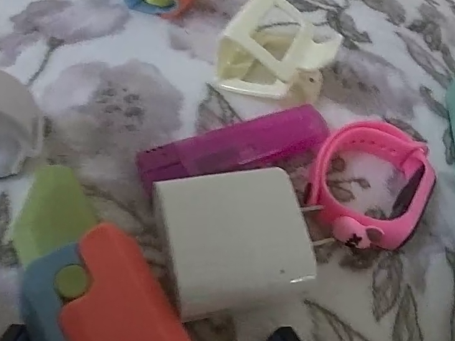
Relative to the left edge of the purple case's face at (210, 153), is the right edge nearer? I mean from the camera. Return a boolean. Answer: false
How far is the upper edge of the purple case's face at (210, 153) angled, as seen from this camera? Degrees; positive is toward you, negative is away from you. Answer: -34
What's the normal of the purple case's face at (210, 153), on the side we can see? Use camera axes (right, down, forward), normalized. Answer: [0.23, -0.52, -0.82]
